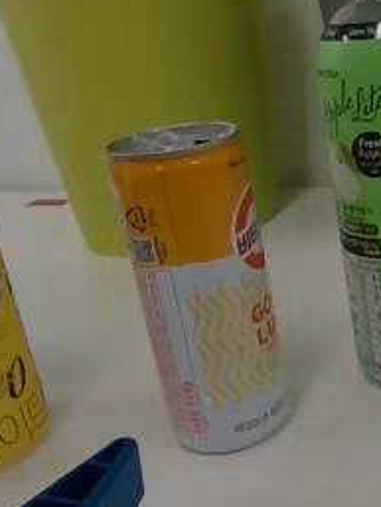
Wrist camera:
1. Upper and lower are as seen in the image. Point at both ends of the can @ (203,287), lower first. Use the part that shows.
(235,449) and (173,125)
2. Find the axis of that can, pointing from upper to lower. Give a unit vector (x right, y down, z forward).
[0.18, 0.94, 0.30]
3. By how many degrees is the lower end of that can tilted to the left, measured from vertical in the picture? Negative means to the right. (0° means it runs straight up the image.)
-11
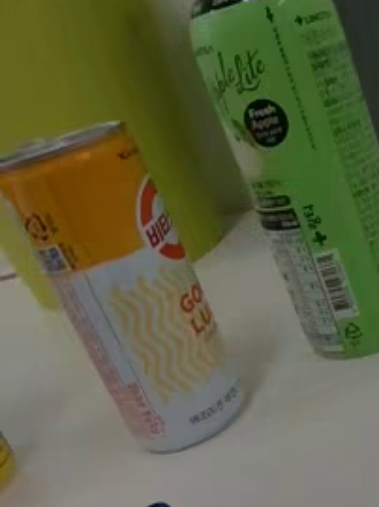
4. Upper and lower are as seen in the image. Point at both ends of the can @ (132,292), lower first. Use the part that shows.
(205,438) and (54,135)
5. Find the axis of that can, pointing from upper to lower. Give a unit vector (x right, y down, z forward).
[0.38, 0.90, 0.23]
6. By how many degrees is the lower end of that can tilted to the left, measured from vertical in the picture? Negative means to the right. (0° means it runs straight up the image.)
-26
